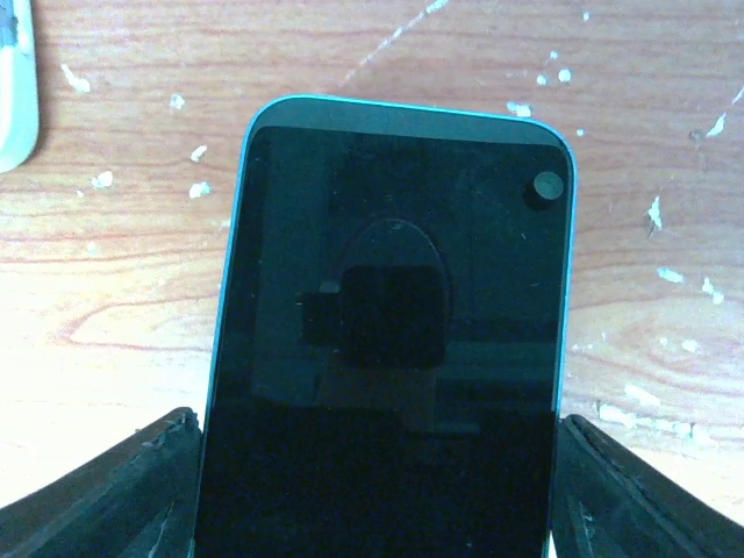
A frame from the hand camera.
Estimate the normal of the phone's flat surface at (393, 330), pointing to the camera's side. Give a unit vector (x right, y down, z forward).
[0.00, -0.05, -1.00]
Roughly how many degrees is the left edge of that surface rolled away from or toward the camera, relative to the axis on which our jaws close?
1° toward
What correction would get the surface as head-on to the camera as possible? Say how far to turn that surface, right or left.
Turn it 3° left
